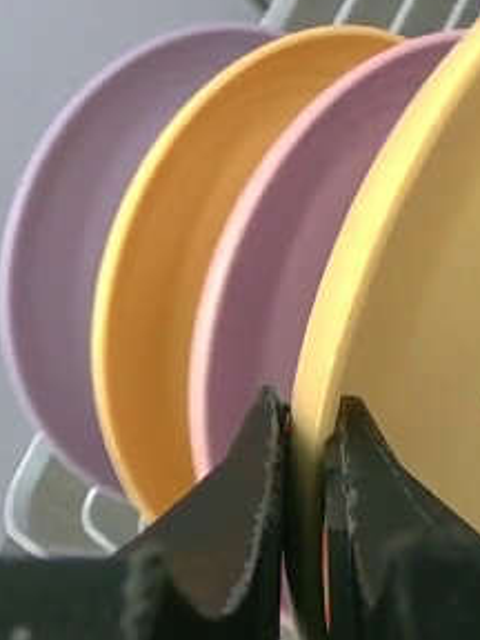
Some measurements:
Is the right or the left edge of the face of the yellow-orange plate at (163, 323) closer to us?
the left edge
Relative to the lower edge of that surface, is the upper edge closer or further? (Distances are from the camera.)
closer
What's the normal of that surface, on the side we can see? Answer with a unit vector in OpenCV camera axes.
(0.62, 0.13, -0.77)
